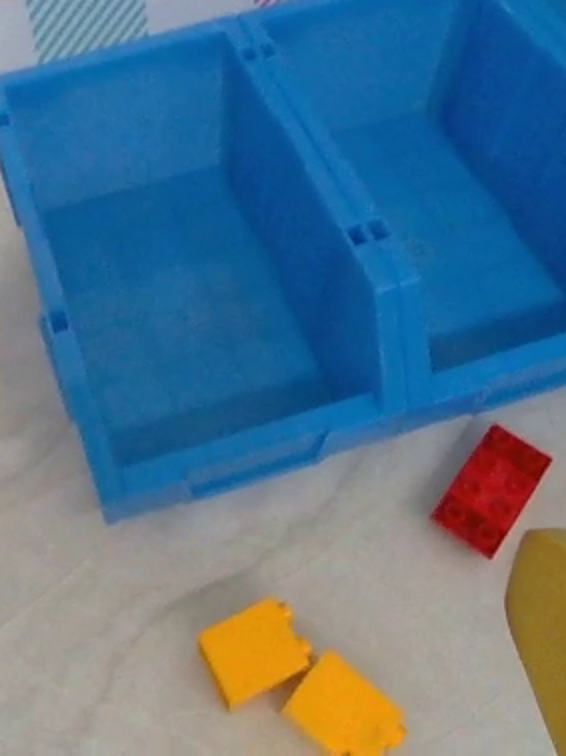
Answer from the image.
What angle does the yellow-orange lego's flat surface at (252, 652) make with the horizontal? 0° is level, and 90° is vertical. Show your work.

Normal (right, down, forward): (0.09, -0.41, -0.91)
Up: (0.09, -0.45, -0.89)
Result: 3 degrees.

